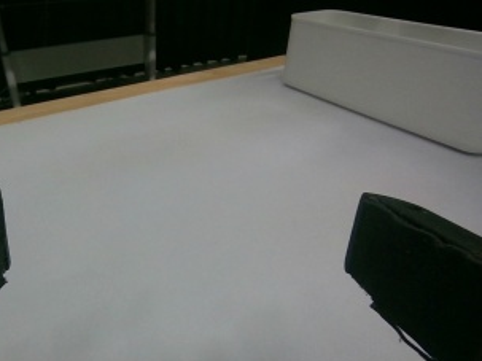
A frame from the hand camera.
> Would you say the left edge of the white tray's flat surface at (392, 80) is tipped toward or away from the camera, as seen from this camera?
Away
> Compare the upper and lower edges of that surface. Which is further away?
Lower
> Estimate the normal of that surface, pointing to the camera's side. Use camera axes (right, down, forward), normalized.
[-0.73, 0.32, -0.60]
